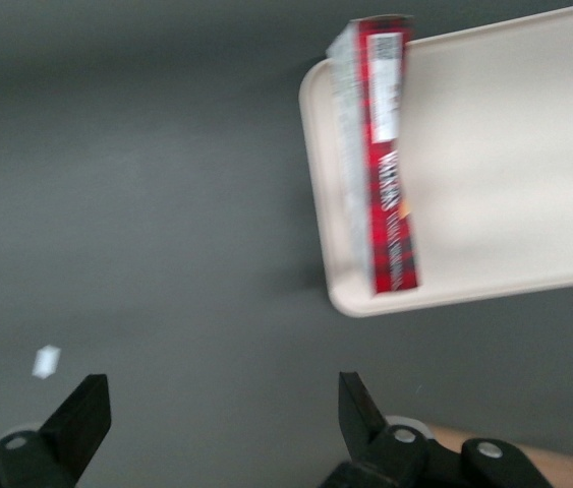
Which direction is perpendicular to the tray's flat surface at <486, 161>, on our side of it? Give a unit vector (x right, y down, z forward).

(0.03, 0.23, -0.97)

